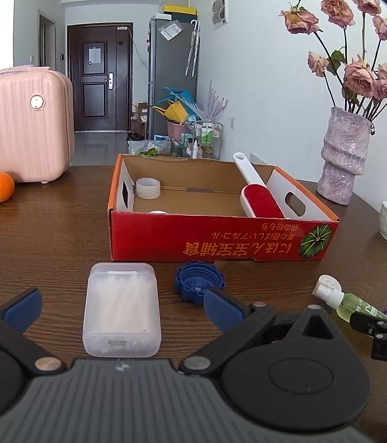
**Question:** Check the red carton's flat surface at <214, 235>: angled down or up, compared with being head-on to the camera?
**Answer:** Down.

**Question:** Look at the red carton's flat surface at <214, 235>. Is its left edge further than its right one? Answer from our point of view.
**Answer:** No.

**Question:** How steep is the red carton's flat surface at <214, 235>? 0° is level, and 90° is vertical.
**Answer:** 87°.

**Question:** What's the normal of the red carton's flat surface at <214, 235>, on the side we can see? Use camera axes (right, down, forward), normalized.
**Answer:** [0.19, 0.56, -0.80]

